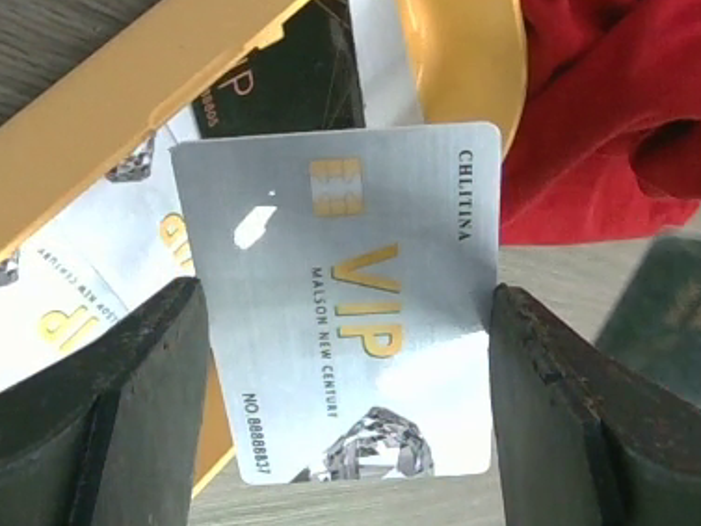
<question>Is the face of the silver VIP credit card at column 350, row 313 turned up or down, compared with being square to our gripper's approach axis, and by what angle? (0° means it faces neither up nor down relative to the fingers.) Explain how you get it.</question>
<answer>Normal (right, down, forward): [-0.02, 0.59, -0.81]
Fingers: [0.00, -0.82, 0.58]
Result: 18 degrees up</answer>
